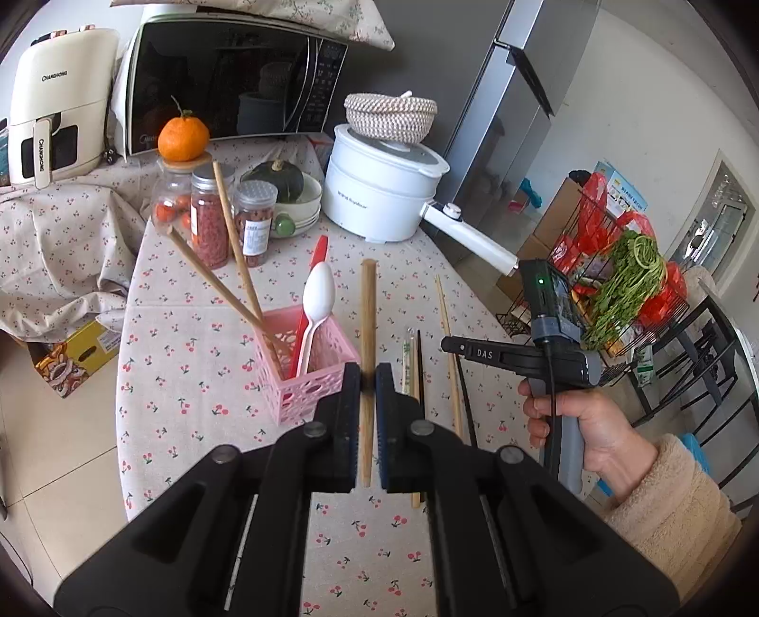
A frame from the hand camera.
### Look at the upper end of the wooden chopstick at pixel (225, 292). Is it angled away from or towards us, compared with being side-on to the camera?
Towards.

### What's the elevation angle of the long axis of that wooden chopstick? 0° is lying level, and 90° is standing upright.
57 deg.

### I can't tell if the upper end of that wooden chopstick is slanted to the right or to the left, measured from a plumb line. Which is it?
Left.

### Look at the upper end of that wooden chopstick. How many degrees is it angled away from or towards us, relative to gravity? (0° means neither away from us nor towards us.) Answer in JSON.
{"direction": "towards", "degrees": 2}

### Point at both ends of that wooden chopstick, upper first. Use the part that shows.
(166, 228) and (288, 352)

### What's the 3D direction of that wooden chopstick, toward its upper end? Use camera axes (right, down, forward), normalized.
x=-0.20, y=-0.52, z=-0.83

